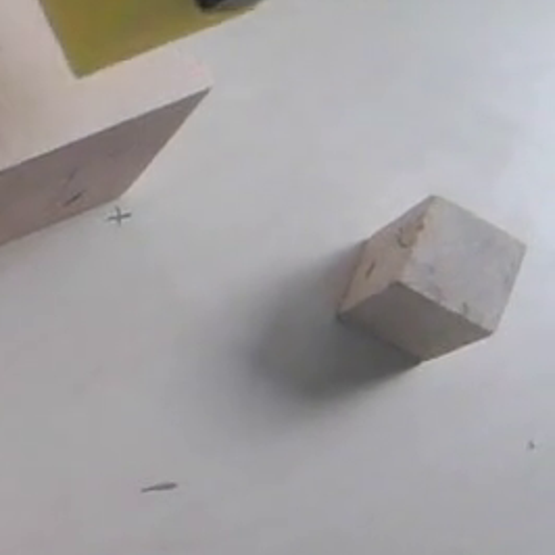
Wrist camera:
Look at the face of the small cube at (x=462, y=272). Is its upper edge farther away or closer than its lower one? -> Farther away
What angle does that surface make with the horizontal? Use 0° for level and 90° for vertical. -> 1°
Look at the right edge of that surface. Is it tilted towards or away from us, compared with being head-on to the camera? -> Away from us
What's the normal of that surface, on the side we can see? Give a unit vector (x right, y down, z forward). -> x=0.44, y=-0.34, z=-0.83
